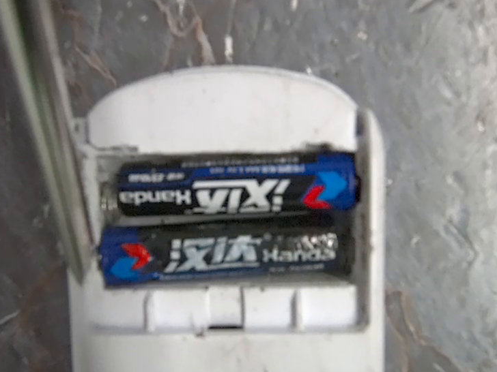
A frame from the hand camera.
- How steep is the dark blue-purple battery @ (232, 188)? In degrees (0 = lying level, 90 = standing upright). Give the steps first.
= Ends: right (357, 182); left (108, 194)
Axis, left to right (right, down, forward): x=1.00, y=-0.04, z=-0.01
Up: x=-0.04, y=0.06, z=-1.00
Result: 2°
